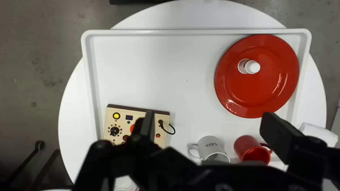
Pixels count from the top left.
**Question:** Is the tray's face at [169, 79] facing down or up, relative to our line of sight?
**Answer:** down

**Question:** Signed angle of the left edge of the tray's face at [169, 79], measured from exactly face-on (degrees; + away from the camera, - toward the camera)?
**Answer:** -2

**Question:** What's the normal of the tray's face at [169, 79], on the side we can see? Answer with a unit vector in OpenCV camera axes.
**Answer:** x=0.04, y=0.29, z=-0.96

